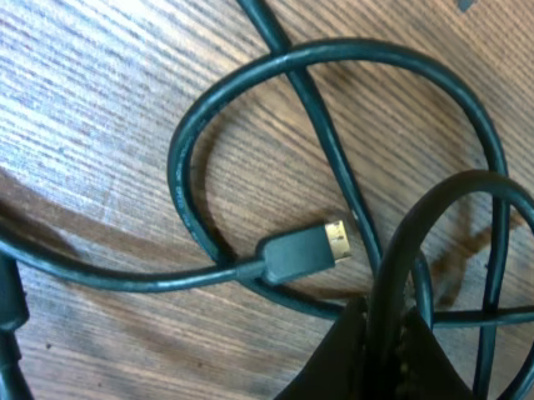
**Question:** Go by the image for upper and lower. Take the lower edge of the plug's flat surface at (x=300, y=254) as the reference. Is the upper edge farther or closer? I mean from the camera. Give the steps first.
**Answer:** Normal (right, down, forward): (-0.07, 0.09, -0.99)
Result: Closer

